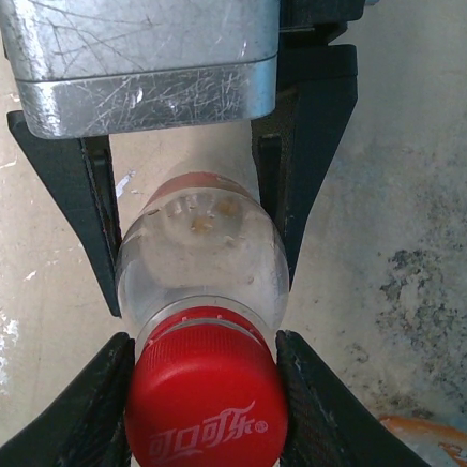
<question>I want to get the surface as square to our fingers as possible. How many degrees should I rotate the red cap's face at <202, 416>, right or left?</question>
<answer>turn it 3 degrees left</answer>
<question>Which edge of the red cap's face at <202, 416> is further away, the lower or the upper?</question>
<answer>the lower edge</answer>
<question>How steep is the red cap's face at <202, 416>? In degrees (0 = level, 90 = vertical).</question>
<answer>8 degrees</answer>
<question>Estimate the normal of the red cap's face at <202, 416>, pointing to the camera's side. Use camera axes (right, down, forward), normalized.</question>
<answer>[0.11, 0.26, -0.96]</answer>
